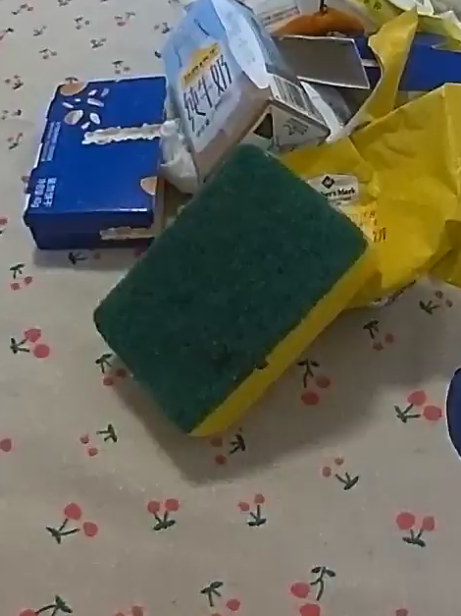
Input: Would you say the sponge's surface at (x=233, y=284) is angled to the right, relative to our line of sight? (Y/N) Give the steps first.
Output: Normal (right, down, forward): (-0.35, -0.13, -0.93)
Result: N
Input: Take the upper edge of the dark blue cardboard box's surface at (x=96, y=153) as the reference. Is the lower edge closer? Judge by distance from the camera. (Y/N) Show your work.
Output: Normal (right, down, forward): (-0.04, -0.52, -0.86)
Result: Y
